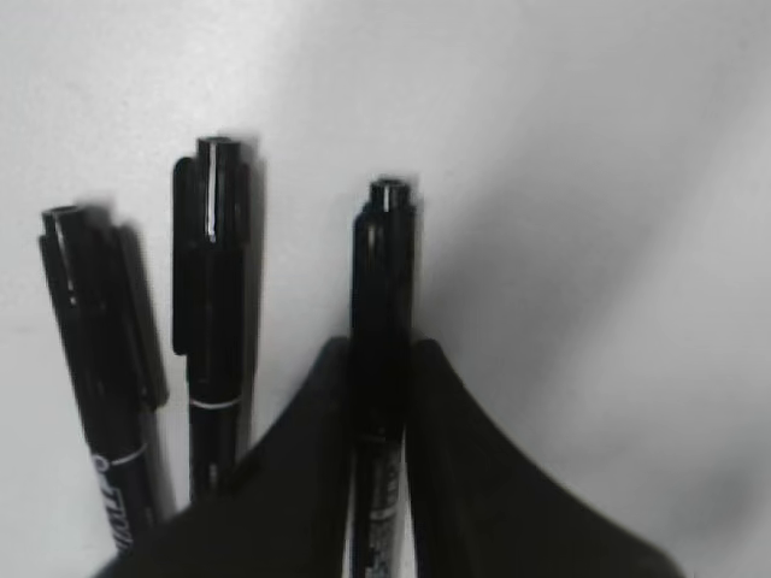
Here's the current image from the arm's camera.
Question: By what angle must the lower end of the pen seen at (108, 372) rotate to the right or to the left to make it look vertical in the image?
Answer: Turn it 10 degrees left.

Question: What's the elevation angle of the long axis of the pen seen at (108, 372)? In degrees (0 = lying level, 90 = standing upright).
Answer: 2 degrees.

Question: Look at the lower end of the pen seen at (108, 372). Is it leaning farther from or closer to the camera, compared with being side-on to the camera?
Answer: Farther.

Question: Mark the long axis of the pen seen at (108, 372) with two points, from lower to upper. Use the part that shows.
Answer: (137, 546) and (79, 205)

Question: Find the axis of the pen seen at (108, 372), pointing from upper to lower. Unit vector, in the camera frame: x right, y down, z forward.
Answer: [0.00, 0.93, 0.36]

